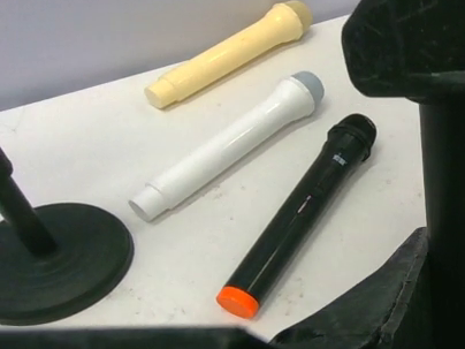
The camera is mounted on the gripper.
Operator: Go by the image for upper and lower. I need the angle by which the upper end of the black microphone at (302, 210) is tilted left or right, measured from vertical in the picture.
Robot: right by 35°
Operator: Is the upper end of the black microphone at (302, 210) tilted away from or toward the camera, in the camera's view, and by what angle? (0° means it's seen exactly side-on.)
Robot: away from the camera by 30°
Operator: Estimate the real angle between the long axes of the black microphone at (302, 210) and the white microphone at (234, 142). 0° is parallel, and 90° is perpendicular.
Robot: 12°
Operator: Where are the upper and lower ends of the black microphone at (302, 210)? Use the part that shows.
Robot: (367, 117) and (230, 312)
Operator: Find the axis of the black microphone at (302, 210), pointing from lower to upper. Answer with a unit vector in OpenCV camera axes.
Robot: (0.55, -0.70, 0.46)
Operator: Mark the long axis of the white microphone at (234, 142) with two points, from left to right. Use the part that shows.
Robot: (137, 213) and (320, 80)
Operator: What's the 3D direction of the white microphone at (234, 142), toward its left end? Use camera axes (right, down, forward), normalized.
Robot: (-0.71, 0.61, -0.35)
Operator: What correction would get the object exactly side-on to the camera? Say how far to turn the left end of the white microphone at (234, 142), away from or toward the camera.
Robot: turn it away from the camera by 24°
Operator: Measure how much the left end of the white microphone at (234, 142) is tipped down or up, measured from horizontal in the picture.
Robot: down by 36°
